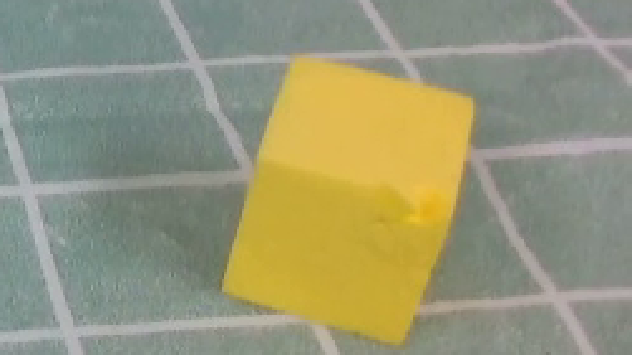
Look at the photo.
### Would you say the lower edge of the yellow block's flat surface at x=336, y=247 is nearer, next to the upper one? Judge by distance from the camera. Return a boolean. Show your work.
Normal (right, down, forward): (-0.18, 0.57, -0.80)
Result: False

